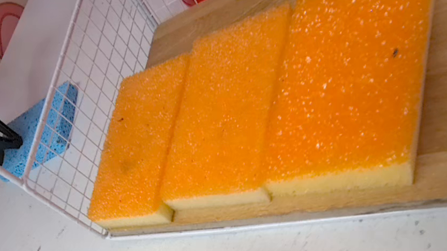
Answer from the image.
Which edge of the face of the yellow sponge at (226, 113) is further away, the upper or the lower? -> Upper.
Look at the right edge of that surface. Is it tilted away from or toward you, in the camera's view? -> Toward.
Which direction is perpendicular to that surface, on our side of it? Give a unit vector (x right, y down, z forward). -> (-0.48, -0.58, -0.66)
